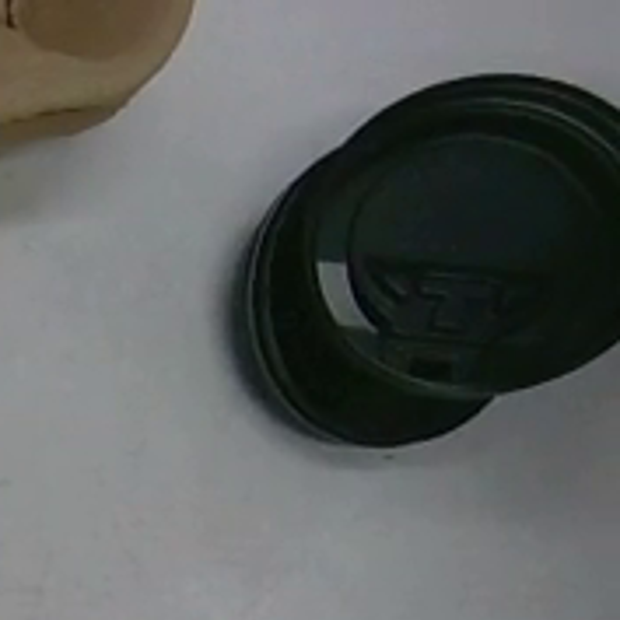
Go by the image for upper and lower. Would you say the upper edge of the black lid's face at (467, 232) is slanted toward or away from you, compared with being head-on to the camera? Away.
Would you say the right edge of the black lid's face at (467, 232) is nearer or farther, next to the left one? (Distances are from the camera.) Farther.
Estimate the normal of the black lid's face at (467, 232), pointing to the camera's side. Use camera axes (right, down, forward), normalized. [0.19, -0.18, -0.96]
